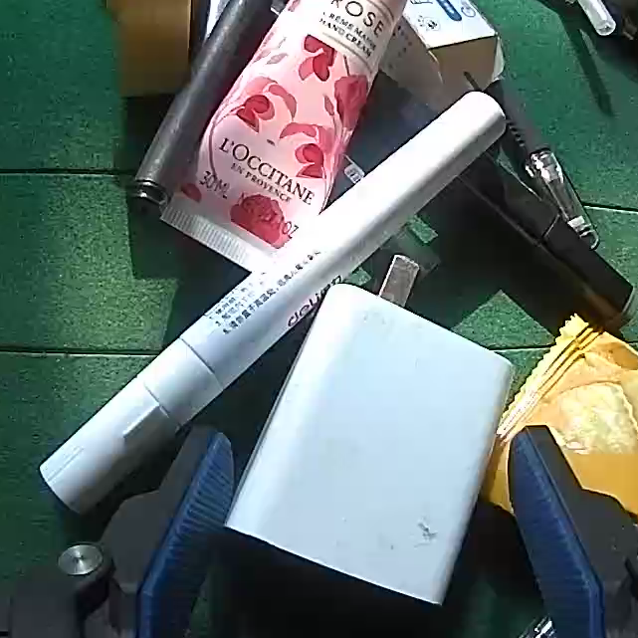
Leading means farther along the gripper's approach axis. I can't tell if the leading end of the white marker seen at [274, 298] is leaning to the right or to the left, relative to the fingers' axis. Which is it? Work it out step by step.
Ends: right [501, 106]; left [54, 495]
Axis, left to right (right, down, forward): [0.73, -0.65, 0.20]
Fingers: [0.07, -0.33, 0.94]
Result: To the right
